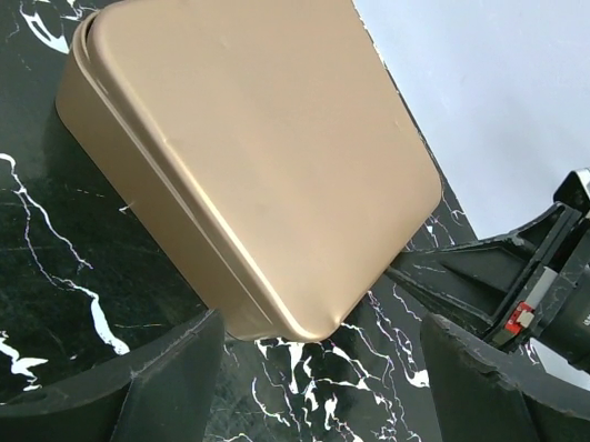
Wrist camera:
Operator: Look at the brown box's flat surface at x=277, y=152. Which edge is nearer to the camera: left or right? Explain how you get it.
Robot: Normal (right, down, forward): (0.58, -0.25, -0.78)
Result: left
